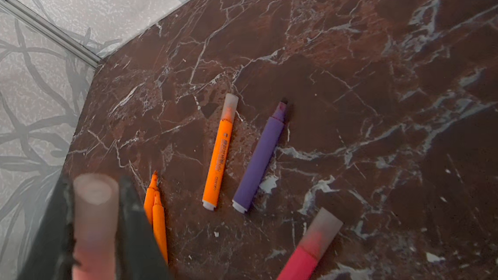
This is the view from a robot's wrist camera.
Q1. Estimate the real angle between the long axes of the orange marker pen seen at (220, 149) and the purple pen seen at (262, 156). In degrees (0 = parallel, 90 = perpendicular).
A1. 16 degrees

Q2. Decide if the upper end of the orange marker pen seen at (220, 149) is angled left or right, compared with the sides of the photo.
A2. Right

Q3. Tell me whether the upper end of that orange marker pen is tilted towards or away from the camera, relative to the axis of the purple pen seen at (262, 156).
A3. Away

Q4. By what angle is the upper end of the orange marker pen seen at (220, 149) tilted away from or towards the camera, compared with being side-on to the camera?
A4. 15 degrees away

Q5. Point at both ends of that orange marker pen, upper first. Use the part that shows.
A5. (232, 94) and (207, 209)

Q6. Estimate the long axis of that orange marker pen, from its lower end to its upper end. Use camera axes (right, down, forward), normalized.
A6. x=0.24, y=-0.92, z=0.30

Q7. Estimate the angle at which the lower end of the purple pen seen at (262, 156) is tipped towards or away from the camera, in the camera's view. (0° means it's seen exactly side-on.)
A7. 5 degrees towards

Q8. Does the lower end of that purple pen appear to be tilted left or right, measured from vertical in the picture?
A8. Left

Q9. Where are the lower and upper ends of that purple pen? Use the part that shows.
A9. (238, 211) and (284, 103)

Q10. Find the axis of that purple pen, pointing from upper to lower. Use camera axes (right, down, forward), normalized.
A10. x=-0.44, y=0.89, z=-0.11

